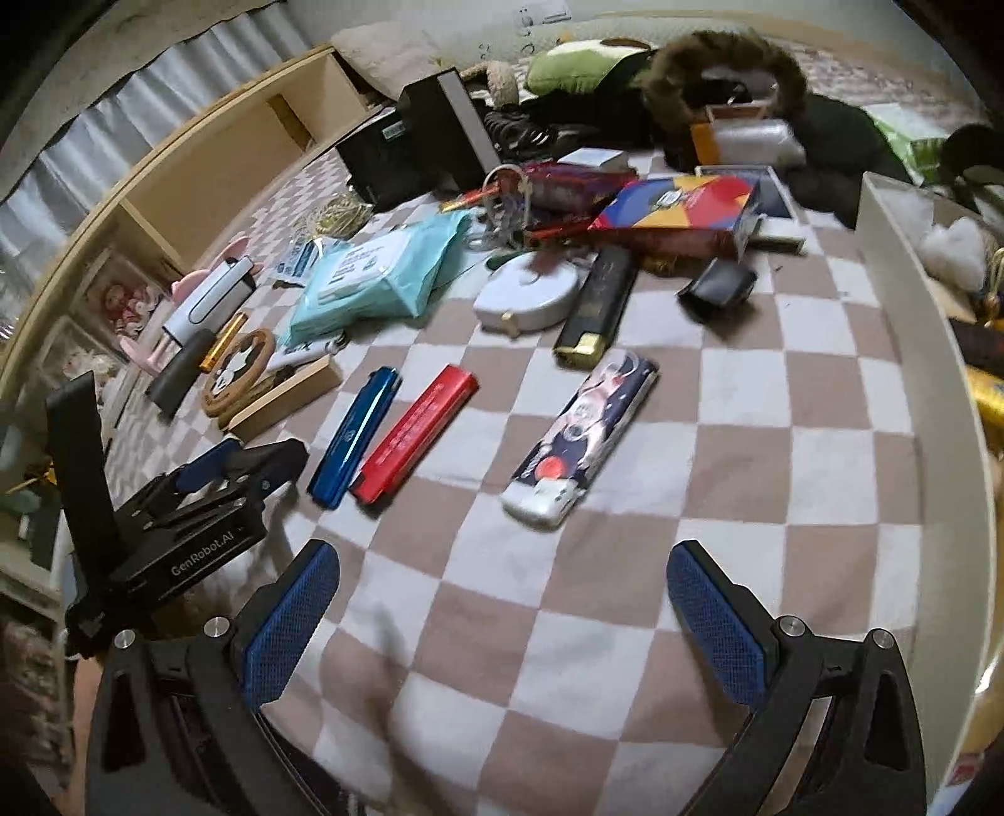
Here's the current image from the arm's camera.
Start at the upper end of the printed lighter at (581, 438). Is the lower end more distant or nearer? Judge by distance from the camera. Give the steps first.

Ends: lower (520, 523); upper (640, 353)
Axis, upper to lower (right, down, forward): (-0.60, 0.75, -0.27)
Result: Nearer

